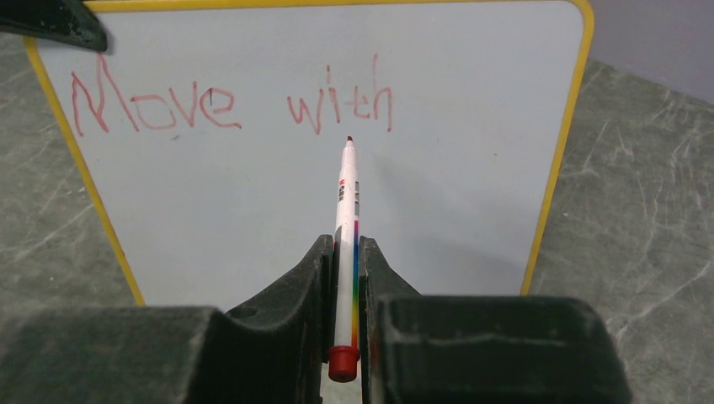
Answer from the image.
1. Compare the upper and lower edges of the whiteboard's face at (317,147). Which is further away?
lower
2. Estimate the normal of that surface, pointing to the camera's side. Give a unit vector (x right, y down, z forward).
[0.04, 0.48, -0.88]
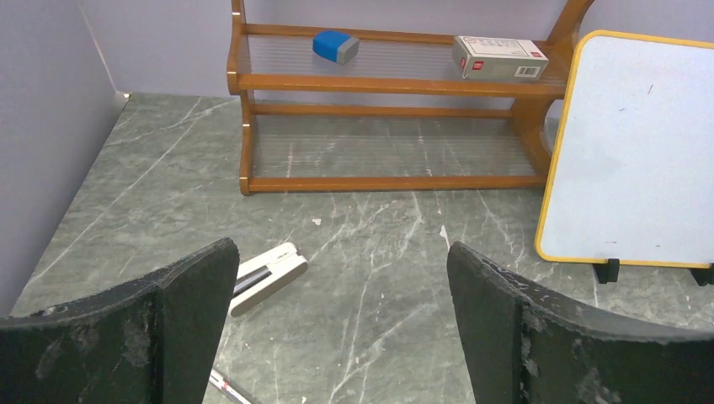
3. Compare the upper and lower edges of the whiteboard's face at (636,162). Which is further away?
lower
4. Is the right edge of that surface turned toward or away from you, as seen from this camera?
away
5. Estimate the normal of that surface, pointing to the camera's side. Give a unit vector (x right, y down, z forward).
[0.09, 0.24, -0.97]
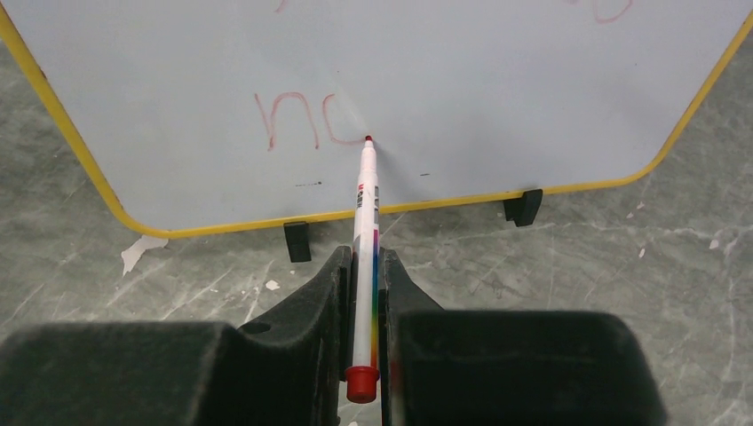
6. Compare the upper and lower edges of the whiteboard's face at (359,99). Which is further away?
lower
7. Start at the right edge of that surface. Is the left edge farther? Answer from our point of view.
no
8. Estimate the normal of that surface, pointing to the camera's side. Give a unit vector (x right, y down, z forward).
[0.17, 0.68, -0.71]
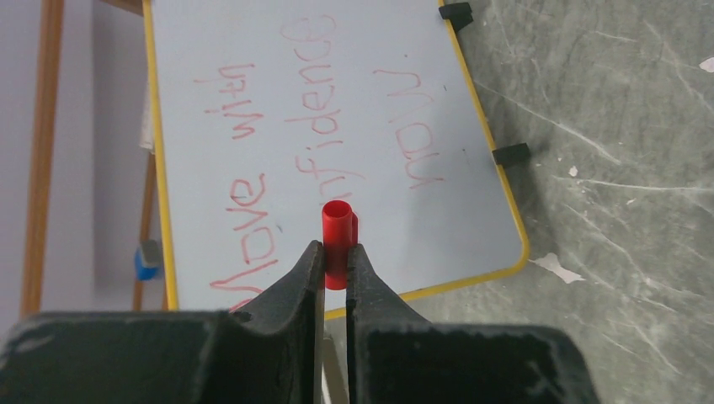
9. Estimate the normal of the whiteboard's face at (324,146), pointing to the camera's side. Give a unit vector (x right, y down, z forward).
[0.13, -0.29, -0.95]
